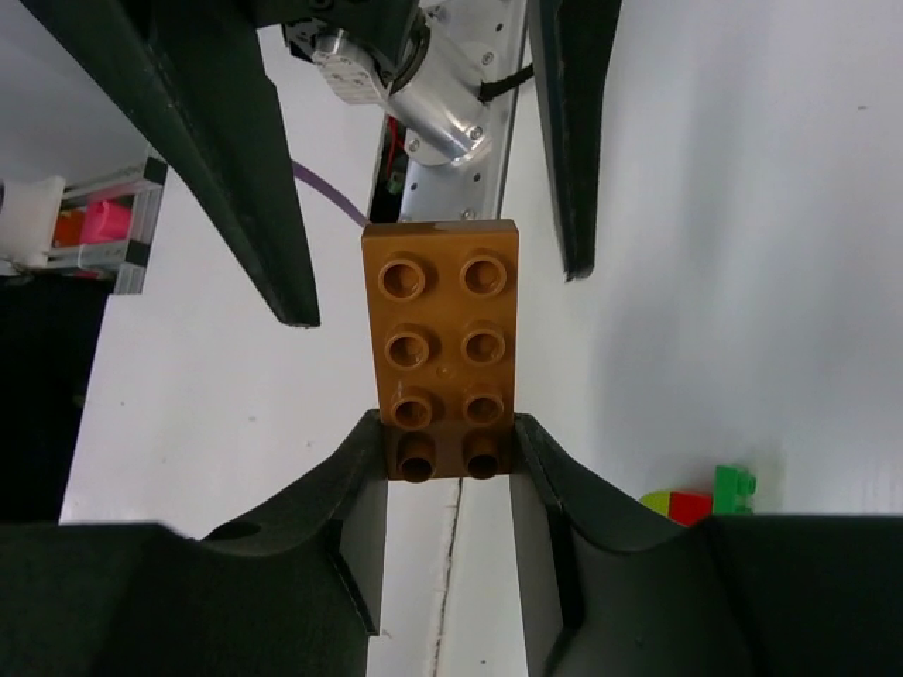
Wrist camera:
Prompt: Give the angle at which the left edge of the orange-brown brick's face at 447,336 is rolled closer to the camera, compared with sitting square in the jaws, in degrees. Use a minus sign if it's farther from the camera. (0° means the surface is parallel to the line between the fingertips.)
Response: 4

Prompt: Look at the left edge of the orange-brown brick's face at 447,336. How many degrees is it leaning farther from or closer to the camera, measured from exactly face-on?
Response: closer by 3 degrees

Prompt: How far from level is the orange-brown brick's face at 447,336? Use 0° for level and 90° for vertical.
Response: 54 degrees

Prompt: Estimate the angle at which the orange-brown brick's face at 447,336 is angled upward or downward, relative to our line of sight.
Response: down by 27 degrees

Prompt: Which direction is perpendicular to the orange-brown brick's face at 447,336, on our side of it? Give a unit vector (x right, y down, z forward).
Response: x=0.06, y=0.45, z=-0.89

